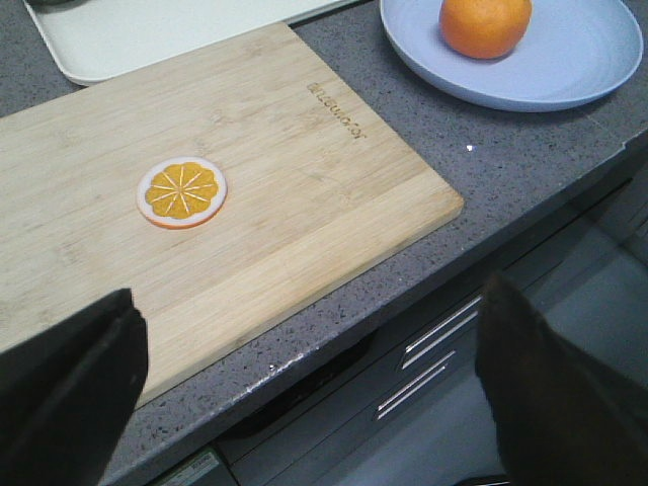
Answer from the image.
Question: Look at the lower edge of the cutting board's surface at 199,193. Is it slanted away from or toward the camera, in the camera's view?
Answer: toward the camera

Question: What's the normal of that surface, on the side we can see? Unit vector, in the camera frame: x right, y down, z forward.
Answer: [0.05, -0.53, -0.84]

